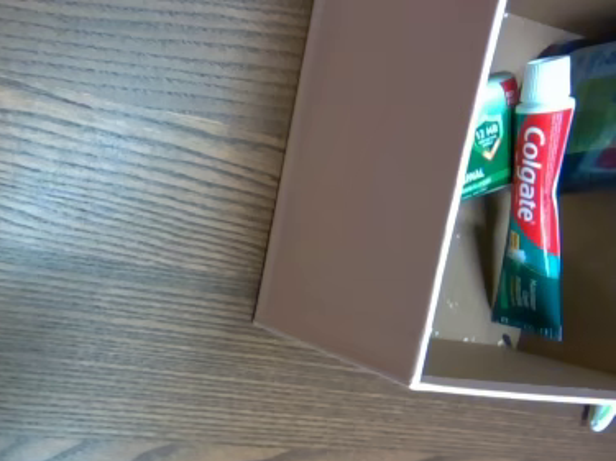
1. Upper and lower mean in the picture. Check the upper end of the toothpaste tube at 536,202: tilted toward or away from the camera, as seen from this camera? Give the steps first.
Ends: upper 548,57; lower 525,337
Axis, lower to upper (right, down, forward): x=-0.11, y=-0.92, z=-0.37
Result: toward the camera
